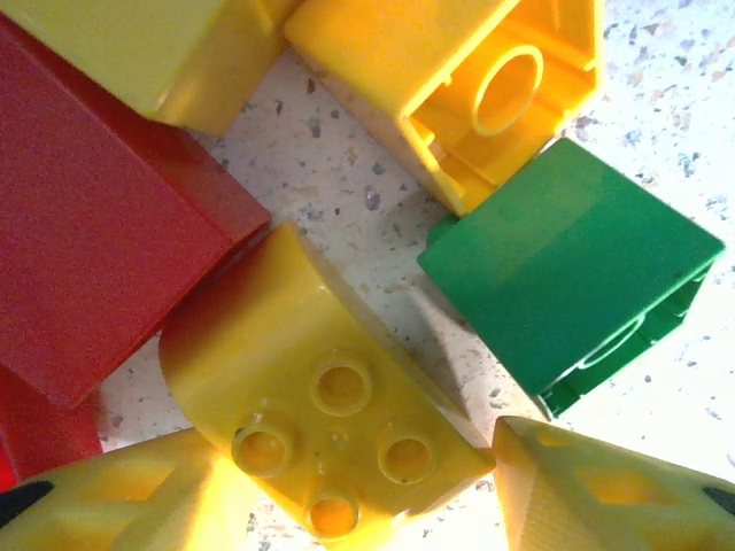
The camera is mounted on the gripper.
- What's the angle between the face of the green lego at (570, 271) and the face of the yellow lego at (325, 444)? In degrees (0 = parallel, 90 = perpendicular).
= 49 deg.
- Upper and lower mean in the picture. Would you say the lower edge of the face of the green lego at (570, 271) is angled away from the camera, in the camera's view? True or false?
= False.
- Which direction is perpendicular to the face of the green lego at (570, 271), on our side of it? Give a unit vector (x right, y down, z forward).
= [-0.39, -0.37, -0.84]
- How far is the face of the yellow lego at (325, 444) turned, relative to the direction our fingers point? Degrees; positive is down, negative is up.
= -13
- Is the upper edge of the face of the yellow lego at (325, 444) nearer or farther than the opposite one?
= Nearer.
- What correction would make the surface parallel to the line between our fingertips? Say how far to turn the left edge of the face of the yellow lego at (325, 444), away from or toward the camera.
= Turn it 10 deg away from the camera.
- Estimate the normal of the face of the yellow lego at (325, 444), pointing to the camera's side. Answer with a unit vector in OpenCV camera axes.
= [0.15, 0.24, -0.96]
